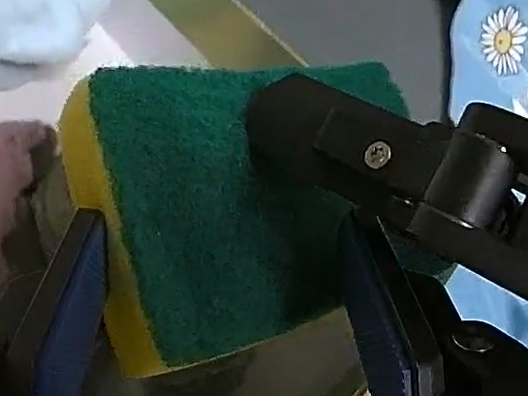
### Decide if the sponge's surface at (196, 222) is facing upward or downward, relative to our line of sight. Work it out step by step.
Normal (right, down, forward): x=0.48, y=-0.19, z=-0.86
Result: upward

